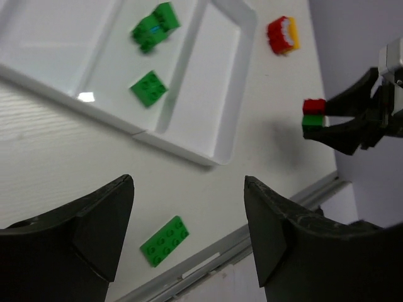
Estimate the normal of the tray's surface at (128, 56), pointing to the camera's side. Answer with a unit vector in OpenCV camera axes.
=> x=0.62, y=-0.07, z=-0.78
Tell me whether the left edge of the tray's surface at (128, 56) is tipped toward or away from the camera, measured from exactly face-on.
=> toward
